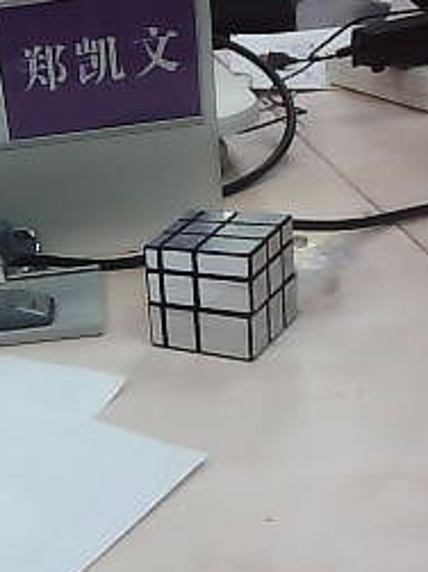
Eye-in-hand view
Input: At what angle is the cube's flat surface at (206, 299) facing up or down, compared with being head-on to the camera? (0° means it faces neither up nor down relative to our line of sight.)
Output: 21° down
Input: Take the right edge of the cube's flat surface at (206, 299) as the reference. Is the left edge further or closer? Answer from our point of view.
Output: further
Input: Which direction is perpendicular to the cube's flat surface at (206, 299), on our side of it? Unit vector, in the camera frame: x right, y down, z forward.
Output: [-0.49, 0.31, -0.82]
